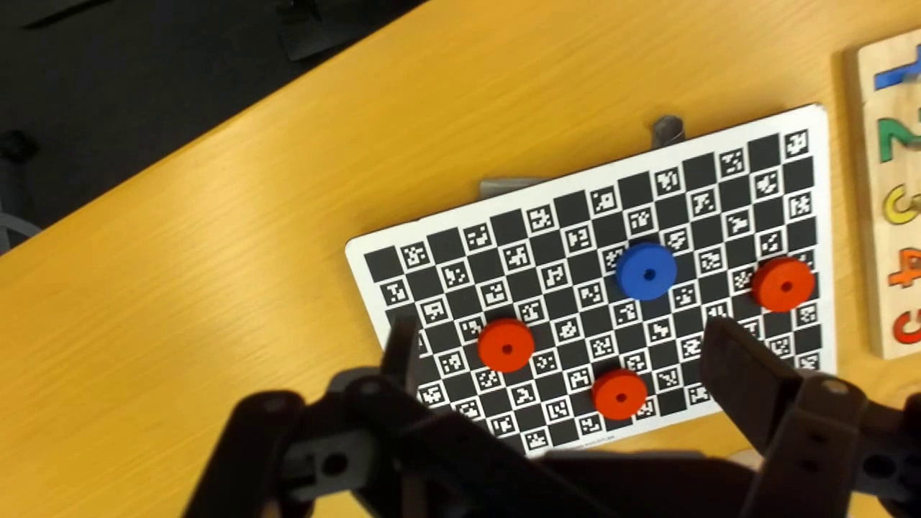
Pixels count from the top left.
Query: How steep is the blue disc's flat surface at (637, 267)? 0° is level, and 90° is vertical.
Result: 5°
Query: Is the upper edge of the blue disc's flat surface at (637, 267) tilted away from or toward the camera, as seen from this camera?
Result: toward
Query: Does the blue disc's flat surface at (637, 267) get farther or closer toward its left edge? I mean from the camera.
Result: closer
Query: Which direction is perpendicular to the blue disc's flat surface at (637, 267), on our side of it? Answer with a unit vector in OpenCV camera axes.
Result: (0.08, 0.31, -0.95)
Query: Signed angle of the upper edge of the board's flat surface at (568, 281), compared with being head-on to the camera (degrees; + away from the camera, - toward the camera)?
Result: -23
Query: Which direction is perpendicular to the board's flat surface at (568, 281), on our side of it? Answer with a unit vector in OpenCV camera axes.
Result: (0.07, 0.33, -0.94)
